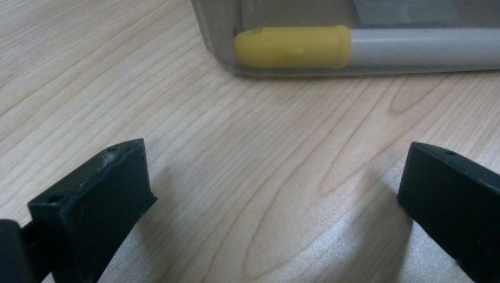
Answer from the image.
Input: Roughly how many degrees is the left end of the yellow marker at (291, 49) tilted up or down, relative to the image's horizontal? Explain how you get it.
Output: Ends: left (235, 49); right (350, 48)
Result: 0°
